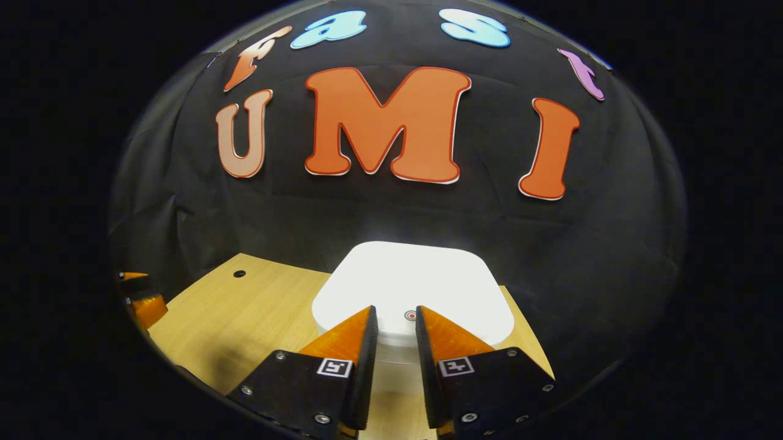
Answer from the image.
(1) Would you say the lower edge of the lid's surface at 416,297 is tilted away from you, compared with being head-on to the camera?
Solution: no
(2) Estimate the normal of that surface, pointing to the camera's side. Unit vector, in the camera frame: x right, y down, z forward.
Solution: [0.04, -0.94, -0.33]
